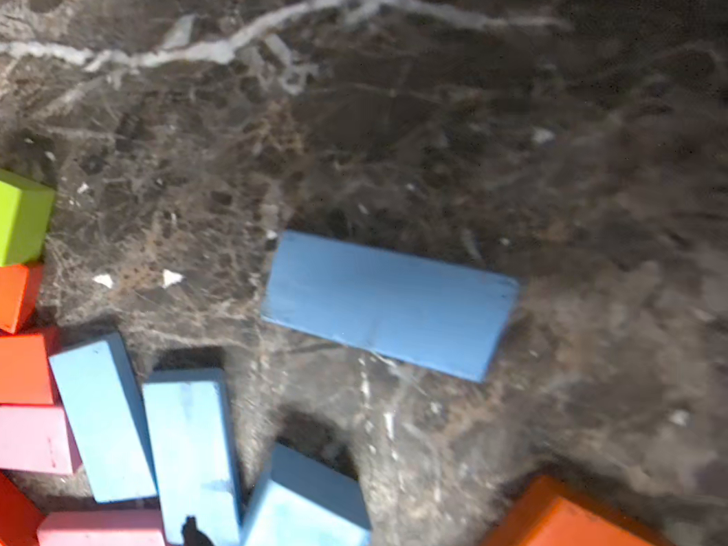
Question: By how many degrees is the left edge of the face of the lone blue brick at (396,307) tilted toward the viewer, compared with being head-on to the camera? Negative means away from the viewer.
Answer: 9

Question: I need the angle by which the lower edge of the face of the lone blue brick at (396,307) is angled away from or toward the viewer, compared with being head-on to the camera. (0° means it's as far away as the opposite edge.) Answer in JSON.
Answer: {"direction": "away", "degrees": 10}

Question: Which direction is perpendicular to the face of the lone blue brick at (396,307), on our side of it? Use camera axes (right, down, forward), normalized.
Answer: (0.11, 0.12, -0.99)

